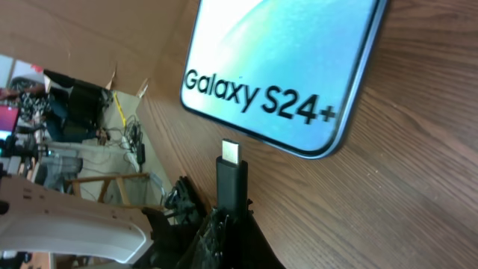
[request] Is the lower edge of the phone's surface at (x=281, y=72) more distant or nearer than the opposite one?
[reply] nearer
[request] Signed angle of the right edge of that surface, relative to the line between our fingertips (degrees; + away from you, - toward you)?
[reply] -35
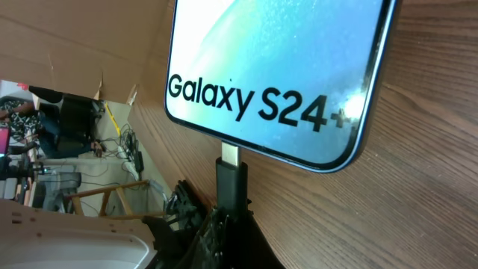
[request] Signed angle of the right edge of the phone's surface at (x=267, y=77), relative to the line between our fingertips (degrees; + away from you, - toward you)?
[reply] -33
